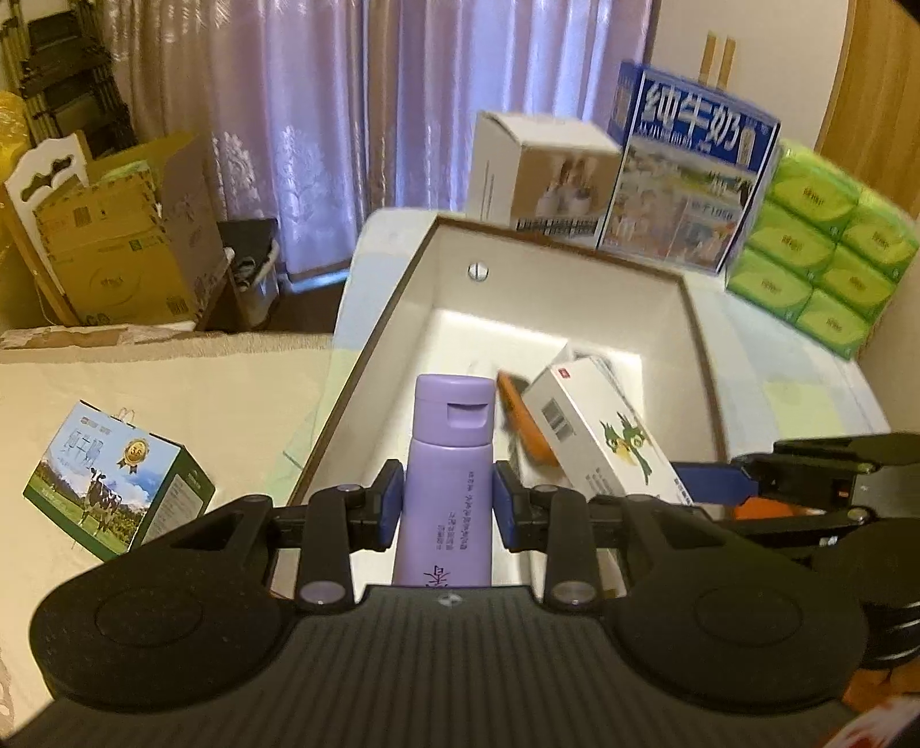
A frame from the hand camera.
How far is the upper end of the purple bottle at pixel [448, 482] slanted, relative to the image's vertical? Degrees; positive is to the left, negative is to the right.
-4
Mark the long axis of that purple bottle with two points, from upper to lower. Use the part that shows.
[456, 375] and [440, 588]
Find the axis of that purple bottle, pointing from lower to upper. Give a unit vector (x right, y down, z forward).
x=0.06, y=-0.94, z=0.34
